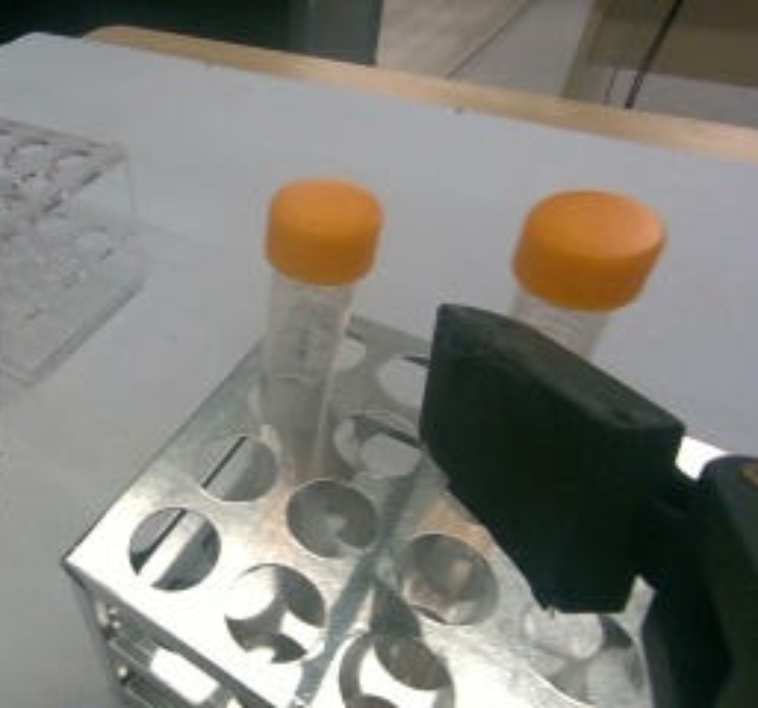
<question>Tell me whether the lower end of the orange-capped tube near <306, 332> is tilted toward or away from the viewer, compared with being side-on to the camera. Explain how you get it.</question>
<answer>Ends: lower <283, 480>; upper <329, 180>
Axis, upper to lower (right, down, forward): x=-0.18, y=0.74, z=0.65
Result: Away</answer>
